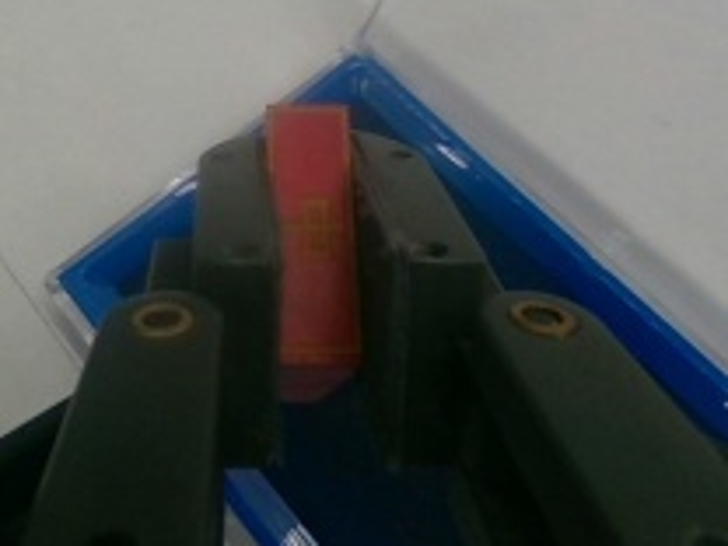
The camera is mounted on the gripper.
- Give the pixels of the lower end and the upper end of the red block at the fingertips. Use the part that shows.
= <326, 400> and <308, 105>
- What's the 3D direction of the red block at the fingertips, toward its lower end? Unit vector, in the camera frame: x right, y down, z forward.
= (0.08, 0.93, -0.36)
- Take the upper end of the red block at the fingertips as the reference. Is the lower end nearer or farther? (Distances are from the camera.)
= nearer
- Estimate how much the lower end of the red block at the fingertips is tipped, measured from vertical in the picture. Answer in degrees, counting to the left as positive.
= -3
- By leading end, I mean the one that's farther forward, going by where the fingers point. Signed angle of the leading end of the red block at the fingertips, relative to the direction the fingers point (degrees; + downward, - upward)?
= -42
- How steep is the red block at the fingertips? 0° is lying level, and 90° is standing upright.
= 3°
